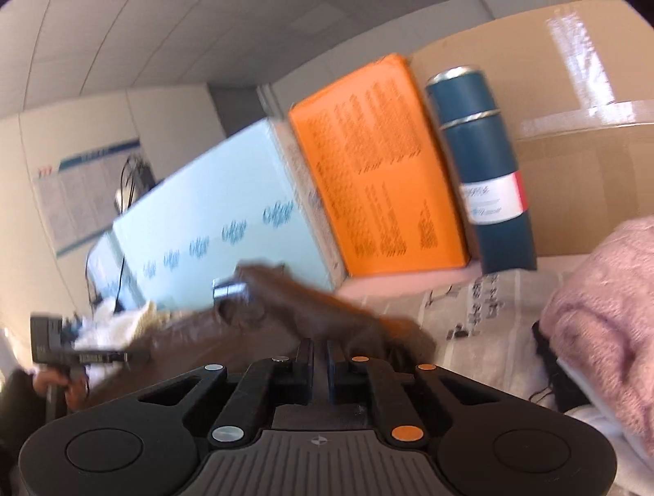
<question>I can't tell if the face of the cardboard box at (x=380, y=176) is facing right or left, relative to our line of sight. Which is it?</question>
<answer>Left.</answer>
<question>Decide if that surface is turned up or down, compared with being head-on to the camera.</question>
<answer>Down.</answer>
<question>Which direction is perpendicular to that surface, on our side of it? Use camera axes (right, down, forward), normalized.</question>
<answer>x=-0.60, y=0.37, z=-0.71</answer>
